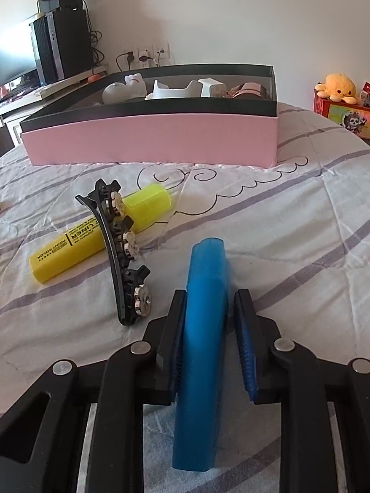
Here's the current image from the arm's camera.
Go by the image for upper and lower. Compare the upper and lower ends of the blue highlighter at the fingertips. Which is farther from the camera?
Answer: upper
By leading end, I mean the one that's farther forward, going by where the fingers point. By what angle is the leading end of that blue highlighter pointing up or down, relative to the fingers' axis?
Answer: up by 32°
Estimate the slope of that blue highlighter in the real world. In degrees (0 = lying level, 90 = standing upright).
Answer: 3°
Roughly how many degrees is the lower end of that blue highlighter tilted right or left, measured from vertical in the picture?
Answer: left by 5°
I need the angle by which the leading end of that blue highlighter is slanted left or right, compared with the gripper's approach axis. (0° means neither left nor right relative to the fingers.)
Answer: right by 4°
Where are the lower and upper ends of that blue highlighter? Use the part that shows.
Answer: (192, 471) and (210, 237)
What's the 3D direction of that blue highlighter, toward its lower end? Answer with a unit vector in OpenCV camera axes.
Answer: (-0.12, 0.76, -0.64)
